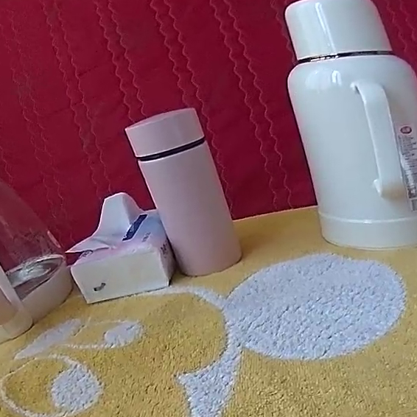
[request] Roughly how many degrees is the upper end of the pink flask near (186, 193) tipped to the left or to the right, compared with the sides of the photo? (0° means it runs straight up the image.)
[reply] to the left by 20°
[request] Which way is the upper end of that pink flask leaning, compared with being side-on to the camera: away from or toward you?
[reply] toward me
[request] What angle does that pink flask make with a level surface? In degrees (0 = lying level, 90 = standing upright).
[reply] 85°
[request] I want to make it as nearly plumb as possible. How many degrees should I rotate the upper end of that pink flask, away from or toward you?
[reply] turn it away from me by 5°
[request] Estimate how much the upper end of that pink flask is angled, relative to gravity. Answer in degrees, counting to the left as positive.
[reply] 1
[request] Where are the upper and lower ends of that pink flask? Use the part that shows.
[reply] (157, 114) and (213, 273)
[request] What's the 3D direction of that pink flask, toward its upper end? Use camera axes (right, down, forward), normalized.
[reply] [-0.27, -0.91, -0.30]
